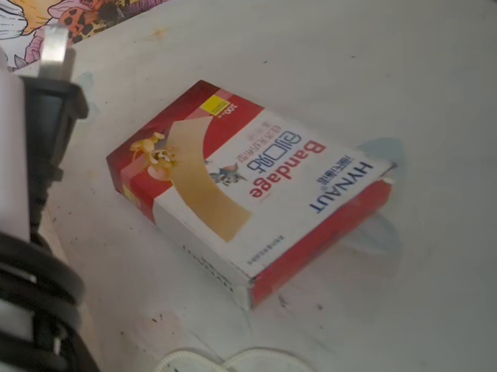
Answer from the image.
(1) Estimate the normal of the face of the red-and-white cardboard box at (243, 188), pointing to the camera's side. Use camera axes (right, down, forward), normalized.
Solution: x=-0.02, y=-0.54, z=-0.84
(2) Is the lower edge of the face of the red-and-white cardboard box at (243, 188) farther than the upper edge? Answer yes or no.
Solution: no
